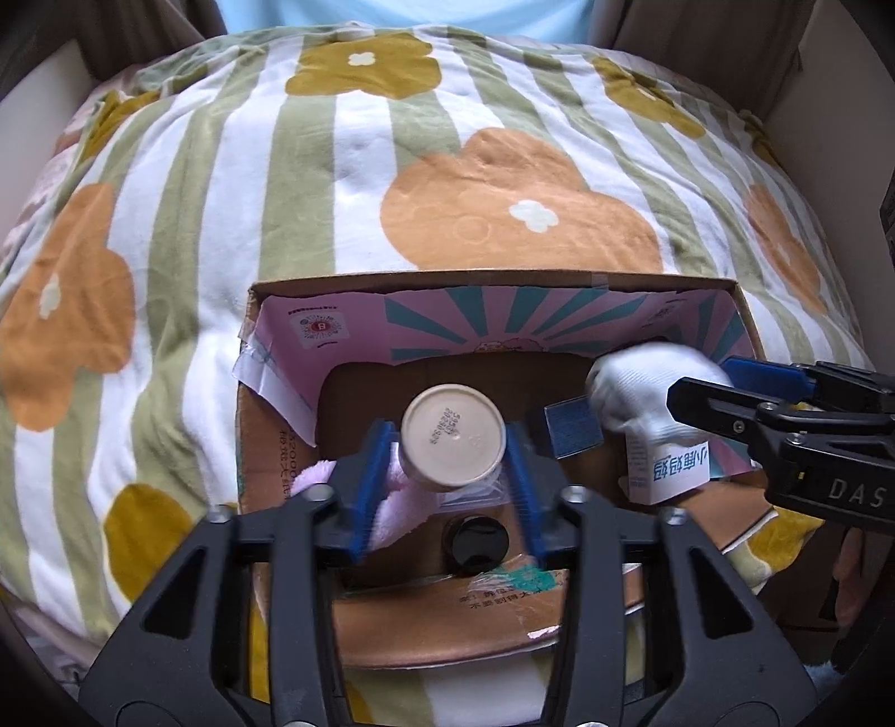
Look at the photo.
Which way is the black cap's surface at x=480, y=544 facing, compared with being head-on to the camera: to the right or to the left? right
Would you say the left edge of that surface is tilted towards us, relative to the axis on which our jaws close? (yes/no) yes
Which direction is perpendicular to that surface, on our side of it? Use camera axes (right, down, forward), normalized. (0.22, -0.43, -0.88)
